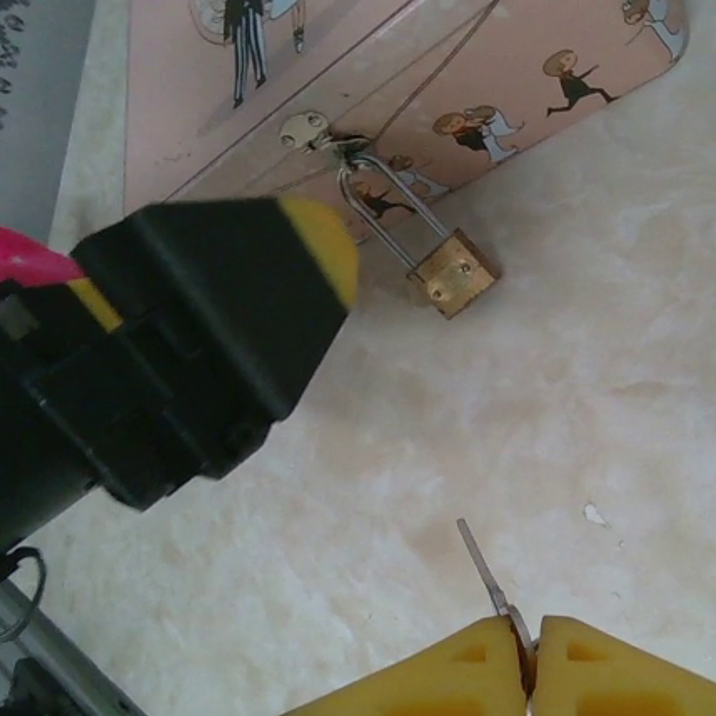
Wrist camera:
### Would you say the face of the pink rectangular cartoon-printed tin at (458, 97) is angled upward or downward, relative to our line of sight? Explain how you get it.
Normal (right, down, forward): [0.08, 0.95, -0.31]
Result: downward

